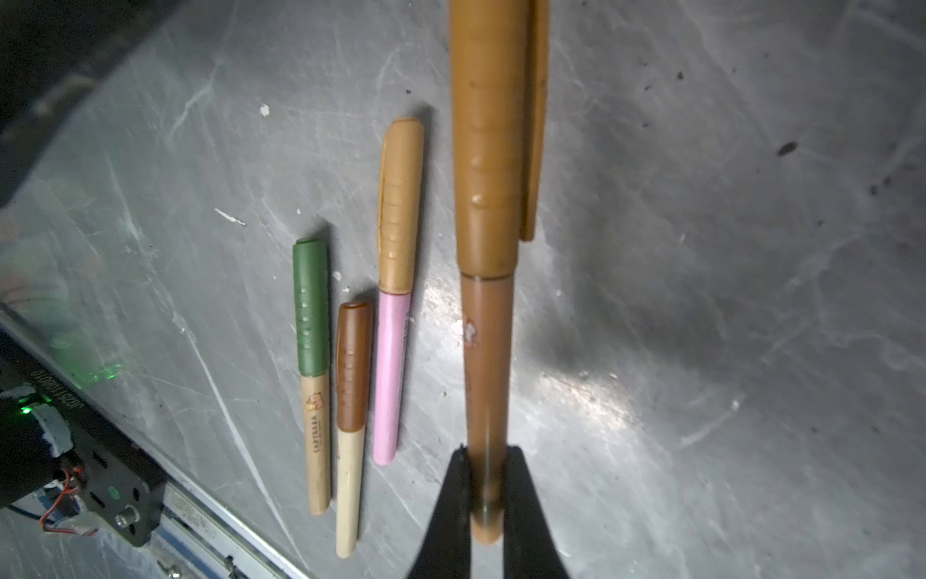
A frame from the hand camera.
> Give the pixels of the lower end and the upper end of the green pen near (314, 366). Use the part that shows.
(319, 514) and (309, 238)
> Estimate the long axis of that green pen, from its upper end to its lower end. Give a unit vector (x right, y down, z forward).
(-0.10, 0.94, 0.33)
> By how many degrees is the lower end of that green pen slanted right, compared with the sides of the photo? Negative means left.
2
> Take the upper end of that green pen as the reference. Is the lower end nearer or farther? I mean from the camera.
farther
